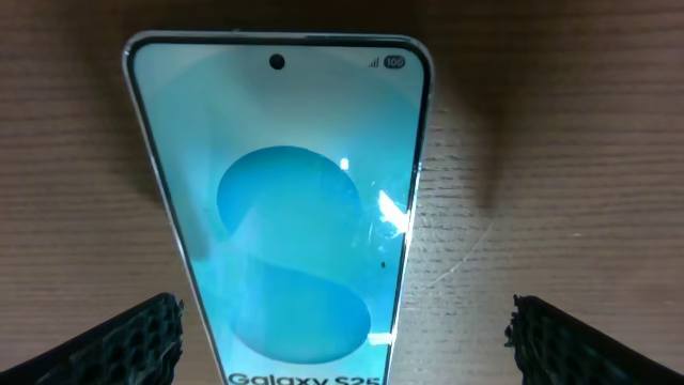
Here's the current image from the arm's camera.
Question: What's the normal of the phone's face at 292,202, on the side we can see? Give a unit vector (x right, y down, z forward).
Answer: x=-0.02, y=0.53, z=-0.85

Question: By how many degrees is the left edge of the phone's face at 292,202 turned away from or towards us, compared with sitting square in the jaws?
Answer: 0°

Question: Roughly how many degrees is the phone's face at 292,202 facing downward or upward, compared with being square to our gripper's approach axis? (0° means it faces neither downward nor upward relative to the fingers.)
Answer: down by 6°

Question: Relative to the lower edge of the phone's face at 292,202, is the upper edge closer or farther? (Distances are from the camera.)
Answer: closer

